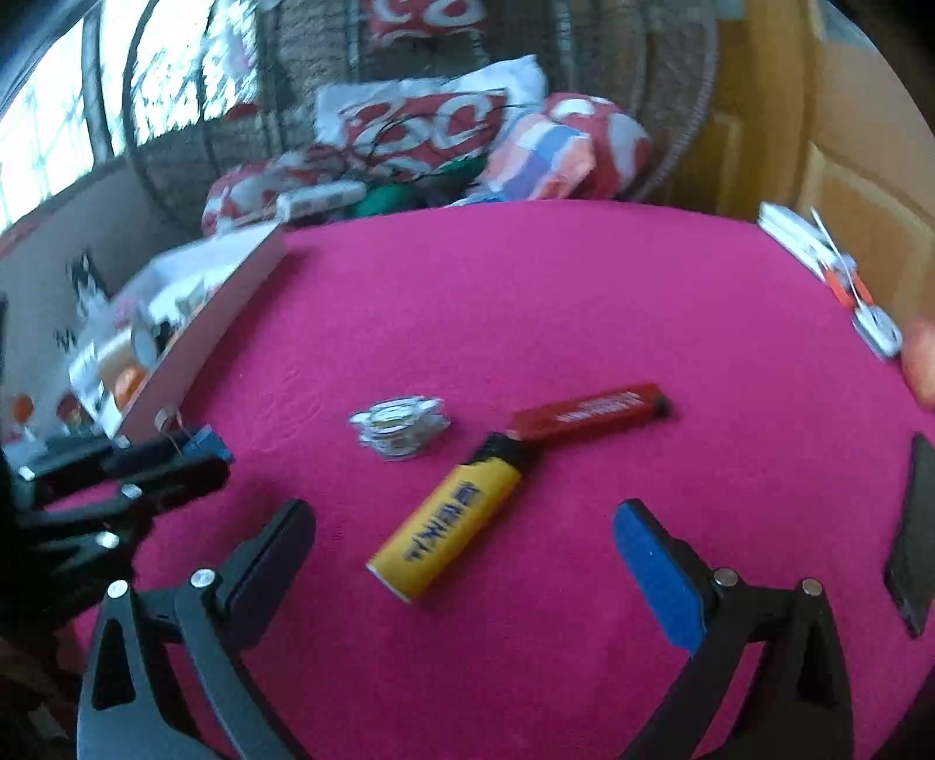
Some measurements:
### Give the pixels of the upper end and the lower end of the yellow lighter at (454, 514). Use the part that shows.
(521, 439) and (386, 585)

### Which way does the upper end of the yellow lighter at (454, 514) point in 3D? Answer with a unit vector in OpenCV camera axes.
[0.65, -0.60, 0.47]

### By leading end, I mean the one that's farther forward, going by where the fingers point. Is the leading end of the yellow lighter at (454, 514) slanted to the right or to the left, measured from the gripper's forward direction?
Right.

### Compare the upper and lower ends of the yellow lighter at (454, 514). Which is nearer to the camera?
Lower.

